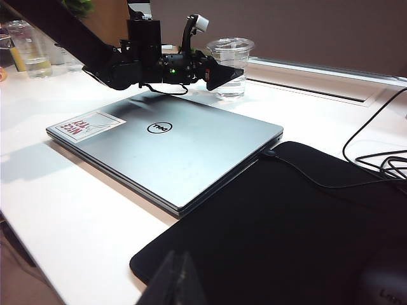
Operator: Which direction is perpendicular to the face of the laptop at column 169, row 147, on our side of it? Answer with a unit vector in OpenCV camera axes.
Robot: [-0.06, -0.85, -0.53]
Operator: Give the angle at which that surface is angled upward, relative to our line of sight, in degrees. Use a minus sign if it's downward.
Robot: 60
